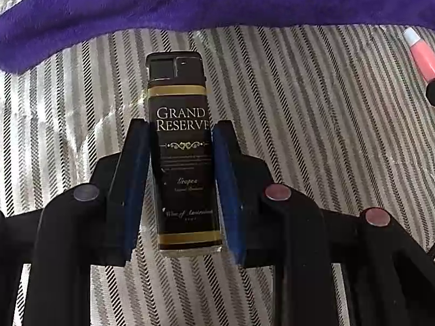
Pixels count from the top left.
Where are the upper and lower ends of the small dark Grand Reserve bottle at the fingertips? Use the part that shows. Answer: column 175, row 51 and column 190, row 255
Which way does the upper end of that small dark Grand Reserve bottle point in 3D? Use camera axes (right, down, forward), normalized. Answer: x=-0.10, y=-0.99, z=0.10
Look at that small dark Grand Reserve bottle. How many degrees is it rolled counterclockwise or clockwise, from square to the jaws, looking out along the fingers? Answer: Counterclockwise by 5 degrees
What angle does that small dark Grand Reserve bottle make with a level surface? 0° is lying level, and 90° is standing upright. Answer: 4 degrees
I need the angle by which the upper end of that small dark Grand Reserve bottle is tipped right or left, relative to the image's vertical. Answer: Left by 4 degrees
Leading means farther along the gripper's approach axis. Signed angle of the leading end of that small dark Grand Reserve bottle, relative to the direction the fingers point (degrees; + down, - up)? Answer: -48
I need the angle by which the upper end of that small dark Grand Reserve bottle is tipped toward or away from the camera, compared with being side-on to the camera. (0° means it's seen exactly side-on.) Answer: Away by 9 degrees
